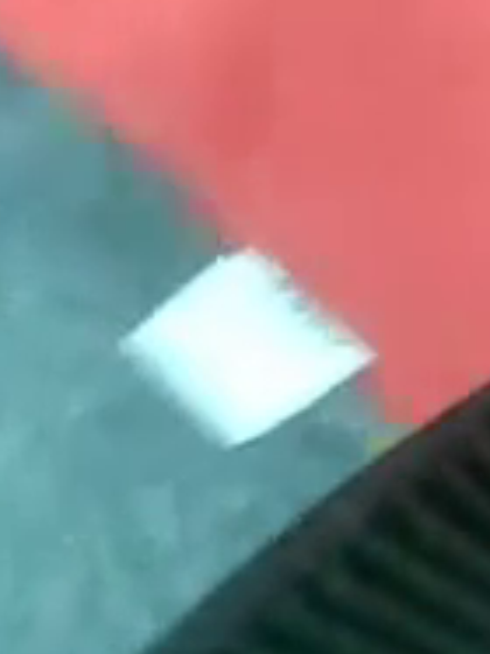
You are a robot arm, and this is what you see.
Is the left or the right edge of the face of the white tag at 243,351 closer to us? The right edge
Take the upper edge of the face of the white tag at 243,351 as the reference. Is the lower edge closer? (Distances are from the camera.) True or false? False
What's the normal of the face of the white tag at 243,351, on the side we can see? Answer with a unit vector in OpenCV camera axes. [-0.31, 0.46, -0.83]
